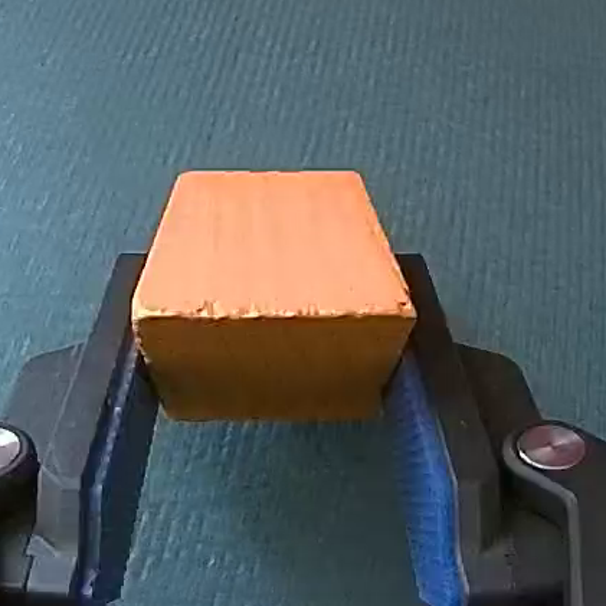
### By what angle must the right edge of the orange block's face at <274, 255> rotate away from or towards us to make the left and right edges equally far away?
Turn it towards us by 3 degrees.

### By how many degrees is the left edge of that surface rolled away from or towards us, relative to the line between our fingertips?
Towards us by 1 degree.

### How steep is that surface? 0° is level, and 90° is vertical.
32 degrees.

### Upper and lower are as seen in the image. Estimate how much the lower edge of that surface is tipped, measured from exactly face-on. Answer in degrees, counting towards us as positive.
61

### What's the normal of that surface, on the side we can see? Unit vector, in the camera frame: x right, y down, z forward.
[0.04, -0.85, -0.52]

